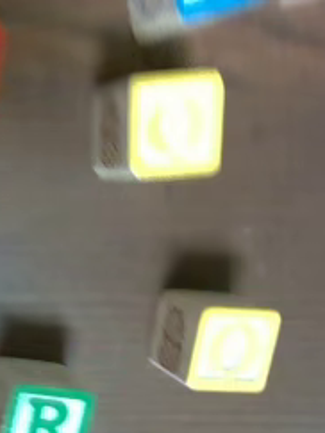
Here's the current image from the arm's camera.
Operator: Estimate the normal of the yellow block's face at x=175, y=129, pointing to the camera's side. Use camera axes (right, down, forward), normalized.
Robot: x=0.47, y=0.11, z=-0.87
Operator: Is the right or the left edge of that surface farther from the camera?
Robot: Right.
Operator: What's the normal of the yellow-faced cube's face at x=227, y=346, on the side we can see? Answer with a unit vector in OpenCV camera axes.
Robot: x=0.48, y=0.08, z=-0.87
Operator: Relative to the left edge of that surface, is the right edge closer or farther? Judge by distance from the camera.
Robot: Farther.
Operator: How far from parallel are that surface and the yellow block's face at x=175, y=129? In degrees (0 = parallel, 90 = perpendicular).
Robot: 2°.
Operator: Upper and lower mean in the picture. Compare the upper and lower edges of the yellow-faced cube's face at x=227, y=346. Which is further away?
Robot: Lower.
